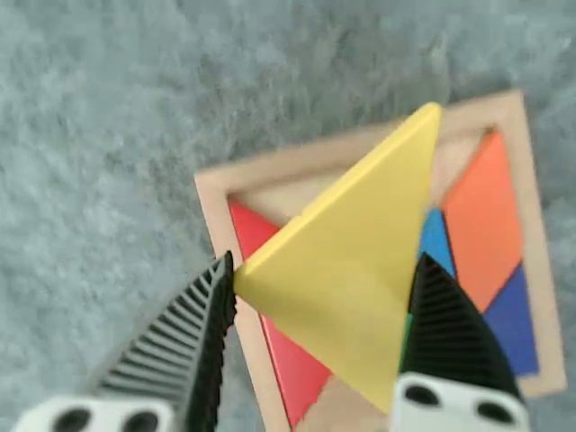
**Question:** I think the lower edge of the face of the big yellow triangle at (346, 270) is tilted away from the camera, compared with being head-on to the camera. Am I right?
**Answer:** yes

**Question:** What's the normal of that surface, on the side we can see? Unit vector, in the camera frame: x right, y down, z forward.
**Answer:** (0.00, 0.44, -0.90)

